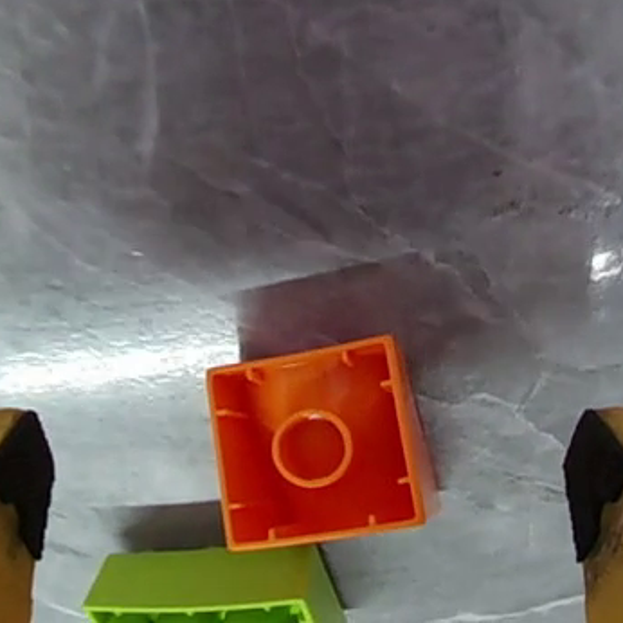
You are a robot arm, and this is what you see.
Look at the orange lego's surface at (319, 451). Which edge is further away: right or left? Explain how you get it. Normal (right, down, forward): [-0.24, -0.24, -0.94]
Result: Left
